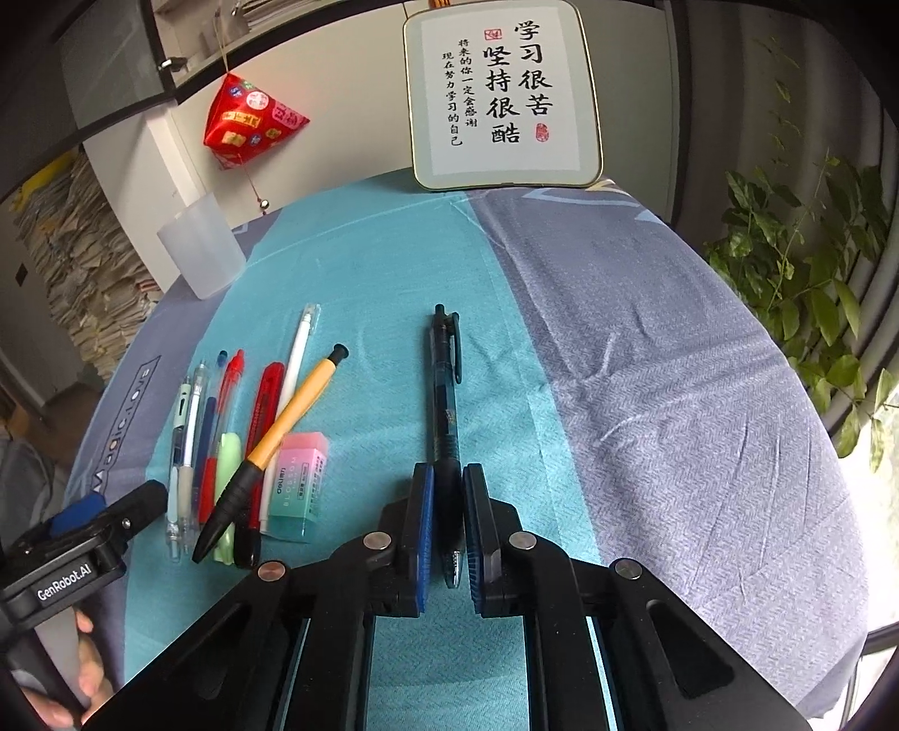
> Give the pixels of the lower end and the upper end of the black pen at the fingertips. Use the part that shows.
(450, 587) and (442, 304)
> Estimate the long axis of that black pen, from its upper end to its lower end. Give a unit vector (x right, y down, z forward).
[0.03, 0.74, -0.67]
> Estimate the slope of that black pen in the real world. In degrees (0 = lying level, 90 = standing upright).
0°.
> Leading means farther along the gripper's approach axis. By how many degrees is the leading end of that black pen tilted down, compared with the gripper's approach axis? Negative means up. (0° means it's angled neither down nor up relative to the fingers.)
-36
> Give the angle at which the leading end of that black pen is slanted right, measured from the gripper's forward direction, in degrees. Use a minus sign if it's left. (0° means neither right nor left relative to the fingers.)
-2
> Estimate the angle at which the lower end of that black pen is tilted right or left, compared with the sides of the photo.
2° right.
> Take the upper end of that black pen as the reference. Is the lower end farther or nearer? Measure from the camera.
Nearer.
